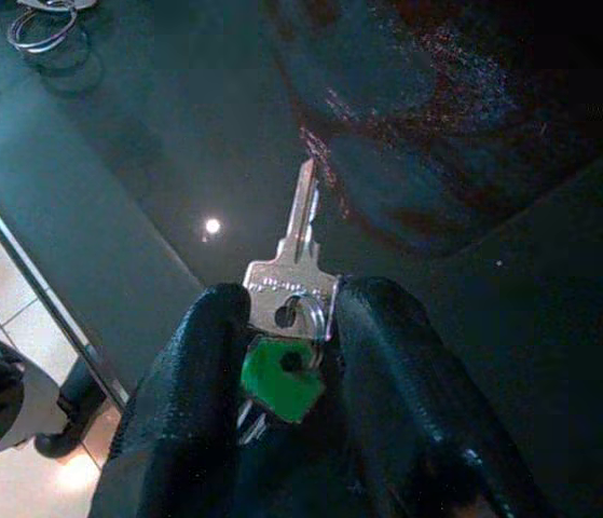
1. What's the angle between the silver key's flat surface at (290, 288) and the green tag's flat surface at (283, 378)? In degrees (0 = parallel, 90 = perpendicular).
25 deg
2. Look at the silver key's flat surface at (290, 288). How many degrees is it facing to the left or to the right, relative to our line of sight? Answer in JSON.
{"direction": "right", "degrees": 5}
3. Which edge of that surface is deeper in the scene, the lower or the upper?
the upper edge
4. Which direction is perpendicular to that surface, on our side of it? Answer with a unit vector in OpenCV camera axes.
[0.10, -0.34, -0.93]
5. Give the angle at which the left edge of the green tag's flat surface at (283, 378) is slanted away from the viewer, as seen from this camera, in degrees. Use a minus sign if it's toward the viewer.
-21
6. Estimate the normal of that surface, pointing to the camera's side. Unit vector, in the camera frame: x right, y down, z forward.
[0.38, -0.01, -0.92]
